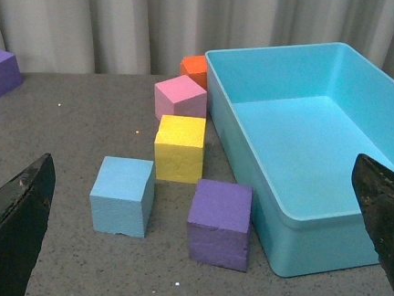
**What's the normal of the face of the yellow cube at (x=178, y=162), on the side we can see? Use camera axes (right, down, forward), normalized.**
x=-0.11, y=0.65, z=-0.75

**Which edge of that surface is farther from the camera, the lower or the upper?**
the lower edge

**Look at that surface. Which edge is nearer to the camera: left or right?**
the right edge

